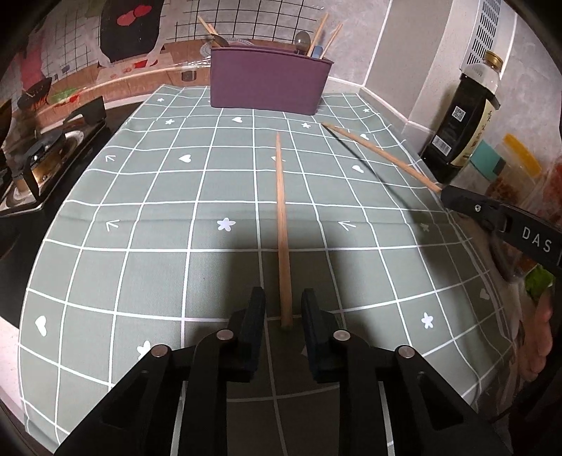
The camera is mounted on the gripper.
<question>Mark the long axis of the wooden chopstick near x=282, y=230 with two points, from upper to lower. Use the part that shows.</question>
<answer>x=277, y=132 and x=287, y=329</answer>
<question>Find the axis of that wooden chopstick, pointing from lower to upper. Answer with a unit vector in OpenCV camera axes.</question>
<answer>[-0.04, -0.78, 0.63]</answer>
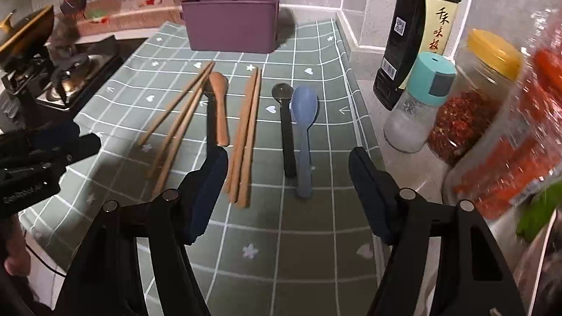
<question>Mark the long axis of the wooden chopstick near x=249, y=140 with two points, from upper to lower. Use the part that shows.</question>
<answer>x=260, y=72 and x=242, y=207</answer>
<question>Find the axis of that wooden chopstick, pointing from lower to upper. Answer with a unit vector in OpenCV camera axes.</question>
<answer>[0.01, -0.82, 0.58]</answer>
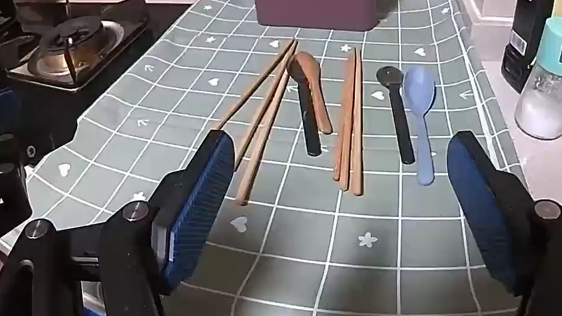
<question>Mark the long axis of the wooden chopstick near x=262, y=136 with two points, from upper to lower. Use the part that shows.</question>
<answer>x=287, y=69 and x=239, y=204</answer>
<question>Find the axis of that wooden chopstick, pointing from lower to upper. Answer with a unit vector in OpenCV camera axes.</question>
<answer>[0.21, -0.73, 0.65]</answer>
